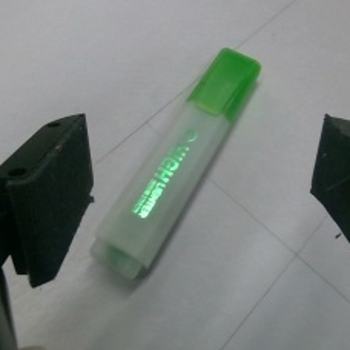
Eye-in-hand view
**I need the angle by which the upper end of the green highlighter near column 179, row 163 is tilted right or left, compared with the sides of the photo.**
32 degrees right

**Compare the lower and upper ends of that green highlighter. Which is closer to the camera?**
lower

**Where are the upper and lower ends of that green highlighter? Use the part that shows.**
column 246, row 54 and column 112, row 270

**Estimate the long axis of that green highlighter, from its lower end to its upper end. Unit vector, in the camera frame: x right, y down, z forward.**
x=0.49, y=-0.80, z=0.35

